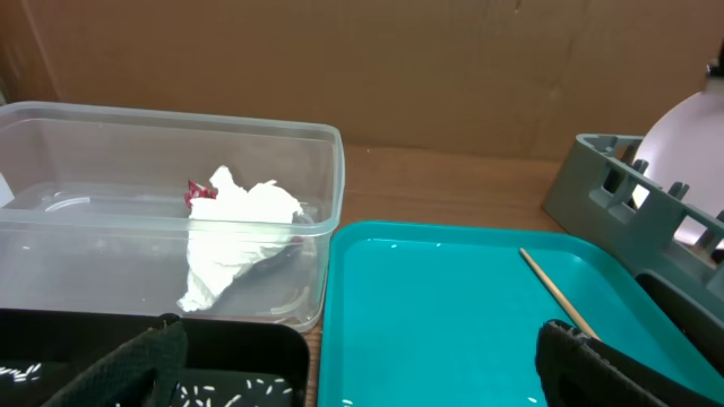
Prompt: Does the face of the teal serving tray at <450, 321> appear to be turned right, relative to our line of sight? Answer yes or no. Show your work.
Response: Normal (right, down, forward): [0.10, -0.84, -0.53]
Result: Yes.

